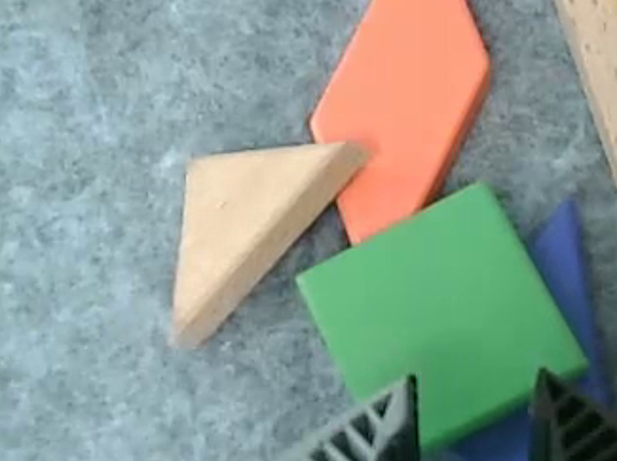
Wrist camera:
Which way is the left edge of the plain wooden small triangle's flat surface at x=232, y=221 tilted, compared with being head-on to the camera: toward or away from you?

away

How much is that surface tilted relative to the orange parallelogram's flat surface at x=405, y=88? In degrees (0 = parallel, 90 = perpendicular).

13°

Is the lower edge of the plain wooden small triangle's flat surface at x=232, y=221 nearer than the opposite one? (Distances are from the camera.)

yes

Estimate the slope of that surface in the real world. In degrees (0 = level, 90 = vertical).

15°

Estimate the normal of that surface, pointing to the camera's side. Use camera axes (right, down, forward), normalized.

x=-0.51, y=-0.32, z=-0.80

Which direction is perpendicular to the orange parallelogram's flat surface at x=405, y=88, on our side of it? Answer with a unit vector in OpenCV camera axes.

x=-0.31, y=-0.29, z=-0.91

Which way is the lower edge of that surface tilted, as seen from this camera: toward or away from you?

toward

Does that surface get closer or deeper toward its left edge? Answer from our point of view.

deeper

